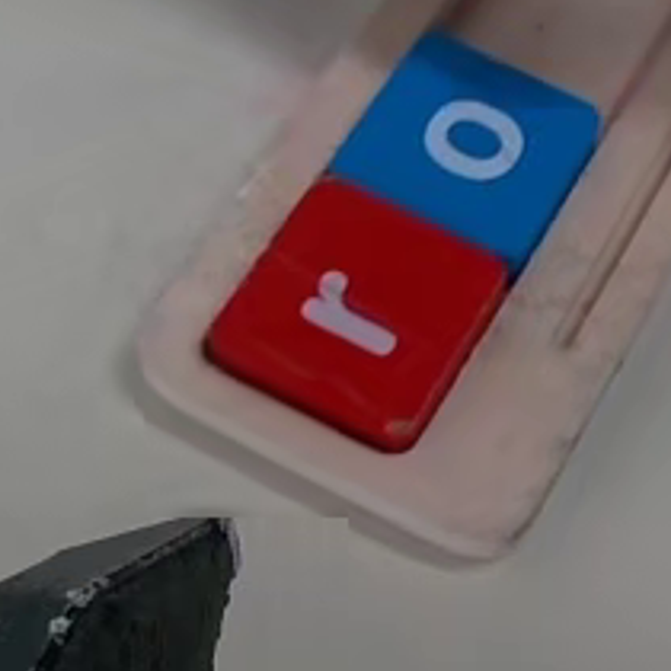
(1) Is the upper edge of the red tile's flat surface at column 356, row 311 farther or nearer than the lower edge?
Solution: Farther
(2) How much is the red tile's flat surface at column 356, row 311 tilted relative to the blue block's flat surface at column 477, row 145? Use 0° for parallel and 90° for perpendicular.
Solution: 3°
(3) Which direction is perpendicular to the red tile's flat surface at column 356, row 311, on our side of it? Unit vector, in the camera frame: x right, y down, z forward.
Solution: (-0.04, -0.48, -0.88)
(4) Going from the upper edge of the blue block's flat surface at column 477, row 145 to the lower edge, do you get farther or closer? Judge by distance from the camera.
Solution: Closer
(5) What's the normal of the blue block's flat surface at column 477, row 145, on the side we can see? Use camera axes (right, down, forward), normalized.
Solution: (0.00, -0.50, -0.86)
